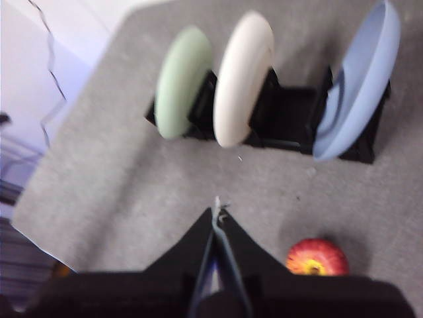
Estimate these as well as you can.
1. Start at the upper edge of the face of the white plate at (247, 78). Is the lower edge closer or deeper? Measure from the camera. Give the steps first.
Normal (right, down, forward): (0.86, 0.31, -0.41)
Result: deeper
